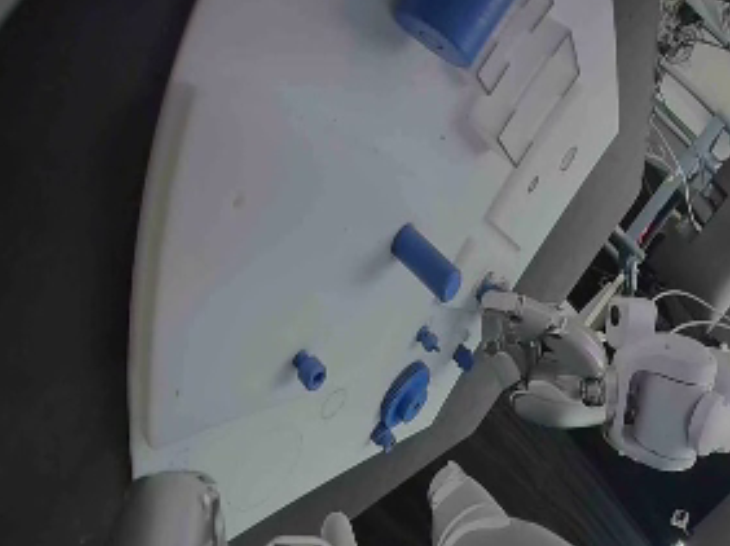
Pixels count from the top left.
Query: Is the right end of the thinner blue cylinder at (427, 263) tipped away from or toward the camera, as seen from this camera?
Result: Toward
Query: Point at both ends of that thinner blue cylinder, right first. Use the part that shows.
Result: (455, 293) and (397, 234)
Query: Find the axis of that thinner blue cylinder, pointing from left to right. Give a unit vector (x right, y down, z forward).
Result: (0.64, 0.54, -0.55)
